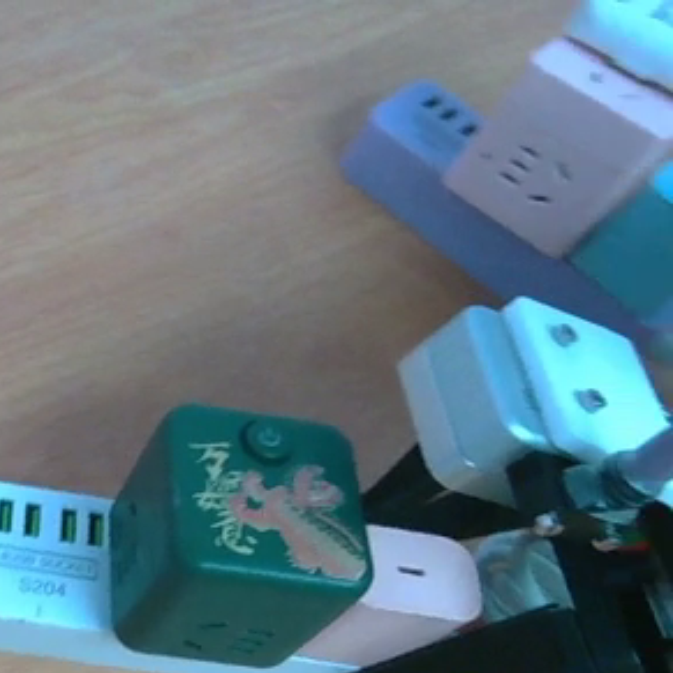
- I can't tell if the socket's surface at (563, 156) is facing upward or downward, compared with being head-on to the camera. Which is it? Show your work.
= Normal (right, down, forward): [-0.49, 0.44, -0.75]
Result: down
